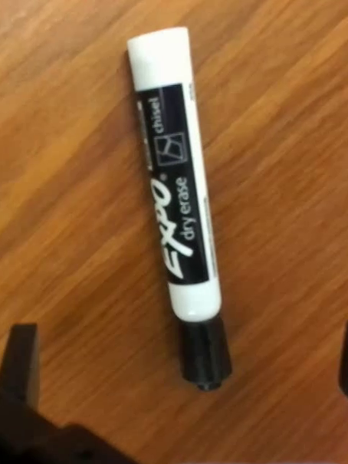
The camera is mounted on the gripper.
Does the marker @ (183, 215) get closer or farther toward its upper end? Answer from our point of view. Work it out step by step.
Ends: upper (156, 31); lower (208, 390)
Axis, lower to upper (right, down, forward): x=-0.15, y=-0.95, z=-0.28
Result: Closer.
